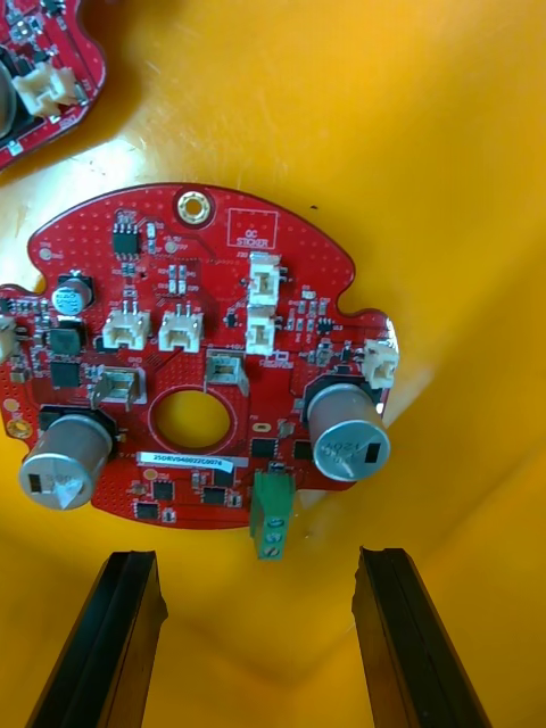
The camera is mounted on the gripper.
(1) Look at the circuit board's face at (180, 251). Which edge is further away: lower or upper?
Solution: The lower edge.
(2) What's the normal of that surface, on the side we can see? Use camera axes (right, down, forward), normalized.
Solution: [0.03, 0.49, -0.87]
